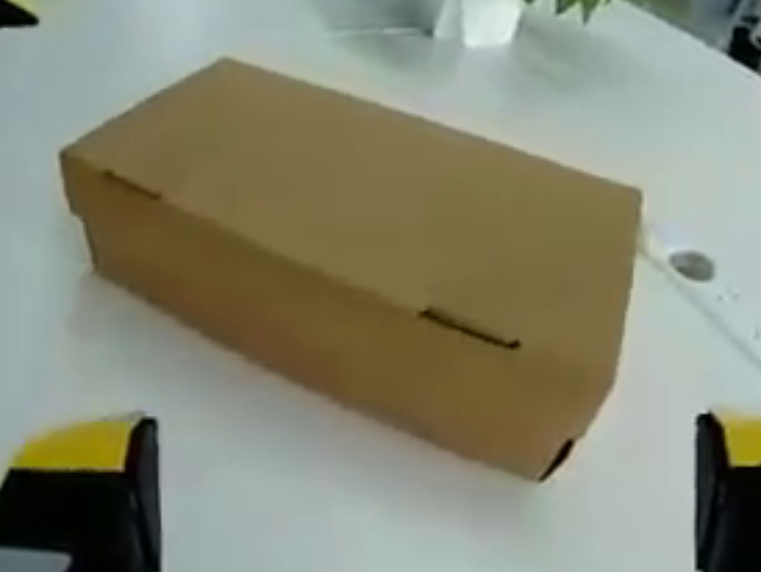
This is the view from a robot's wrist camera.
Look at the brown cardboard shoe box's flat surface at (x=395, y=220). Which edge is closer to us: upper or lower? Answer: The lower edge
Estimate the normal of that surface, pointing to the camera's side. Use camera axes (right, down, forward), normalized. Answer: [0.09, -0.72, -0.69]
